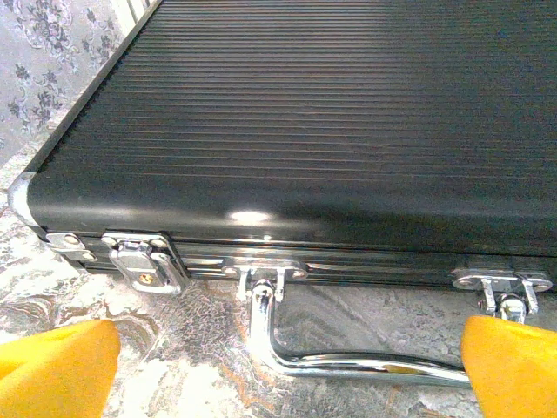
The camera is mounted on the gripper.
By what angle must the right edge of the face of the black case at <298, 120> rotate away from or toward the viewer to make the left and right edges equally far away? turn it away from the viewer by 2 deg
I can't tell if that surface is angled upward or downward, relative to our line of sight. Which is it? up
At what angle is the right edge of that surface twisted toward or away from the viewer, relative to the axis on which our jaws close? toward by 2 deg
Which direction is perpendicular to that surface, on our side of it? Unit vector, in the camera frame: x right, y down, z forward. (-0.07, -0.61, -0.79)
